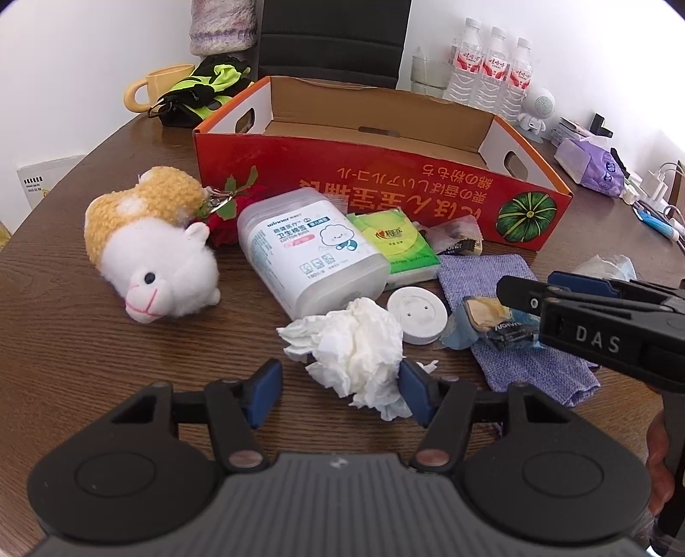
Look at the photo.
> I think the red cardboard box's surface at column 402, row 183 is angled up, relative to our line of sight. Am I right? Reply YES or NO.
NO
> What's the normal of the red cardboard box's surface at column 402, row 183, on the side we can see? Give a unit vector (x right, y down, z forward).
[0.00, 0.76, -0.65]
